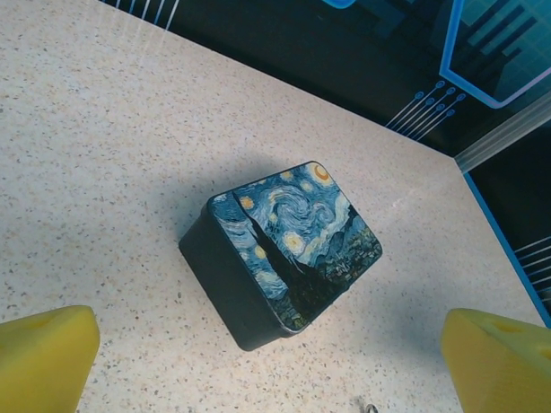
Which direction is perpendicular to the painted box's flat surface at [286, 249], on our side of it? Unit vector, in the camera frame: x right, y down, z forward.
[0.54, -0.51, -0.67]
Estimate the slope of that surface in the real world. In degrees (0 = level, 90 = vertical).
1°
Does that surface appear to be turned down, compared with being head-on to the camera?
no
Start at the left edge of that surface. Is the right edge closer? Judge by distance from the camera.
no
